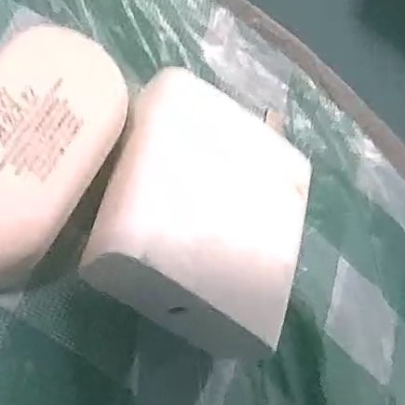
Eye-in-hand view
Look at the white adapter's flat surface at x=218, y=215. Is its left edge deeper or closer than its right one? closer
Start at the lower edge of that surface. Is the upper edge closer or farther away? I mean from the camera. farther away
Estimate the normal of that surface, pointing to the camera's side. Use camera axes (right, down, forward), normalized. (0.53, -0.31, -0.79)
